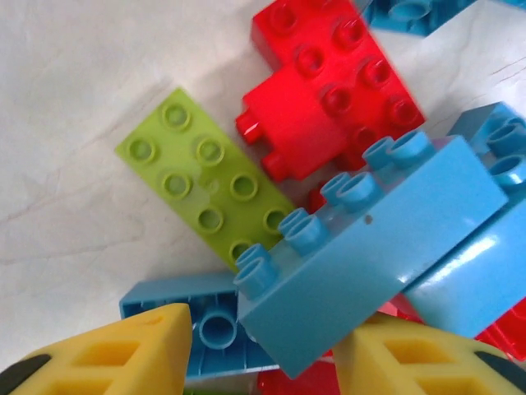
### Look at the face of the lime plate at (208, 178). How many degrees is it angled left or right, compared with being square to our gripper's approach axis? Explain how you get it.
Normal (right, down, forward): x=0.04, y=0.08, z=-1.00
Fingers: x=-0.02, y=-0.44, z=0.90
Result: right by 2 degrees

